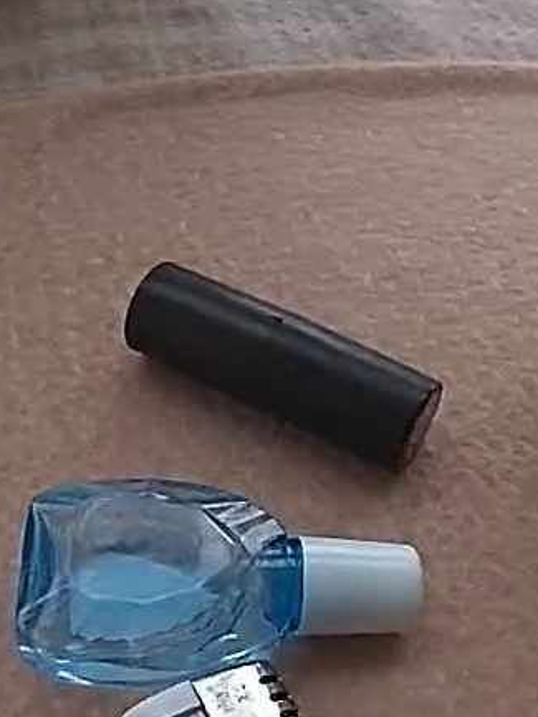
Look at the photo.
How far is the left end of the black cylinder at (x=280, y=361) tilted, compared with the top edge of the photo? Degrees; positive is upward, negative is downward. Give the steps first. Ends: left (x=133, y=294); right (x=425, y=432)
Result: 25
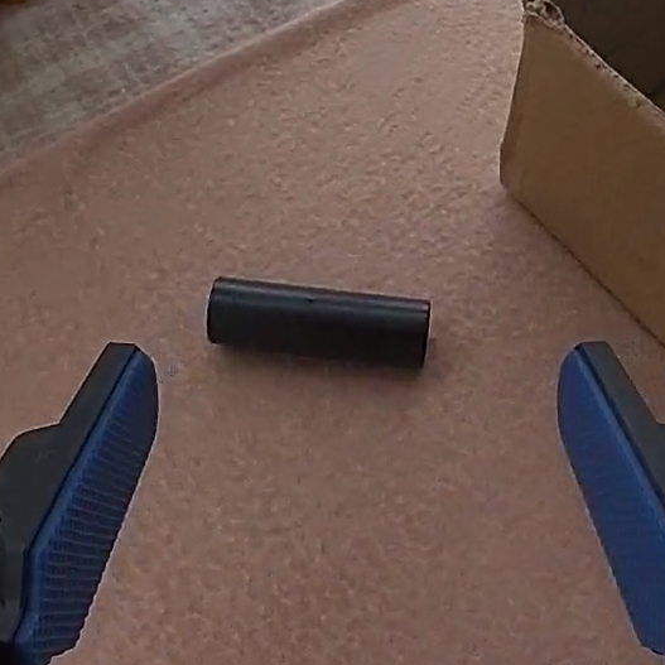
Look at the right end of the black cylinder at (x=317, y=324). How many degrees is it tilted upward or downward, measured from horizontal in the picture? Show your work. Ends: right (x=428, y=338); left (x=207, y=307)
Result: 8 deg downward.
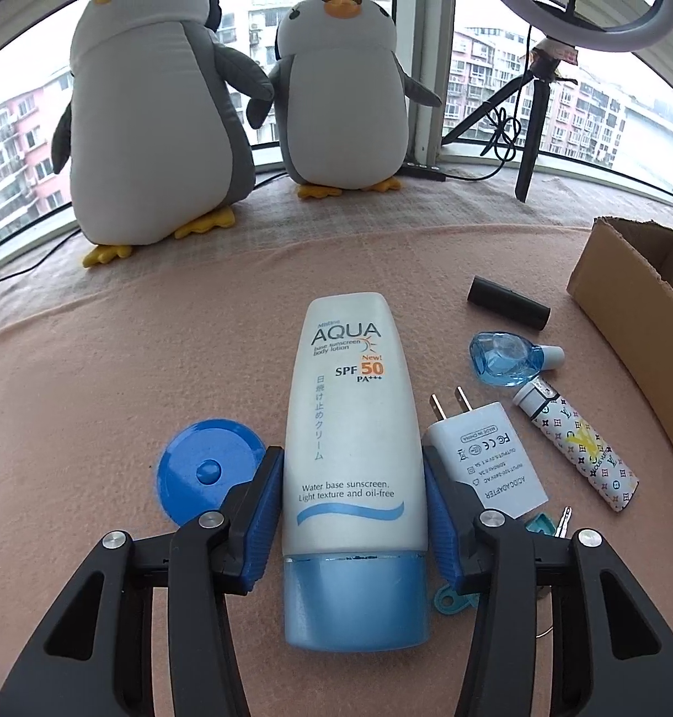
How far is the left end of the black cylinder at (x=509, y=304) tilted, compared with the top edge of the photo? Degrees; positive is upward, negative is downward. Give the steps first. Ends: left (x=470, y=287); right (x=547, y=322)
Result: 25
